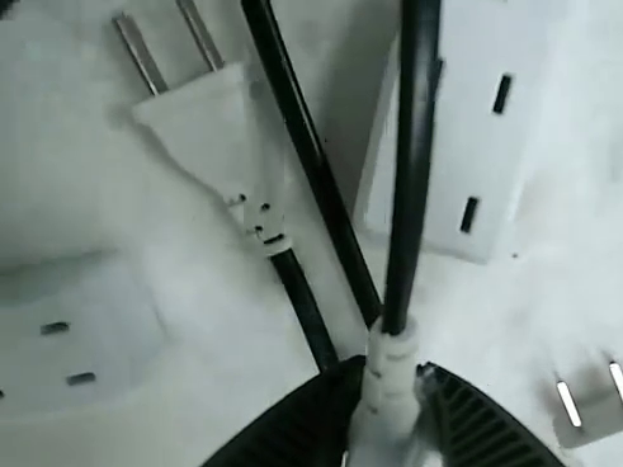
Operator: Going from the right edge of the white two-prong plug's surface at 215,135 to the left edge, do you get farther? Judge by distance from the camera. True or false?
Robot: true
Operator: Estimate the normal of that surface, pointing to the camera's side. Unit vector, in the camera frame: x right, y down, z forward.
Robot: [-0.12, 0.23, -0.96]
